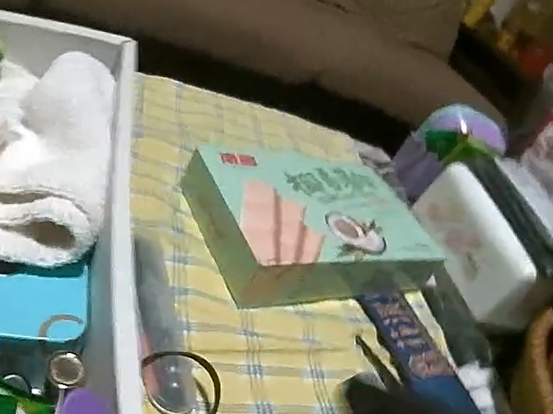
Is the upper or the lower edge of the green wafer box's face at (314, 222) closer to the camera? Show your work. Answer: Normal (right, down, forward): x=0.40, y=-0.75, z=-0.53
Result: the lower edge
